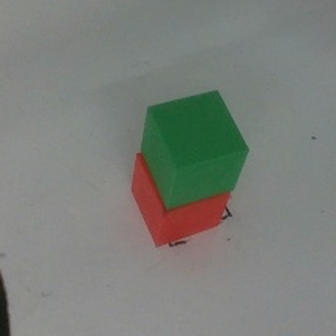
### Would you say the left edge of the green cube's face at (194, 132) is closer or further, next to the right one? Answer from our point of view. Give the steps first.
Normal (right, down, forward): [0.13, -0.46, -0.88]
Result: Closer.

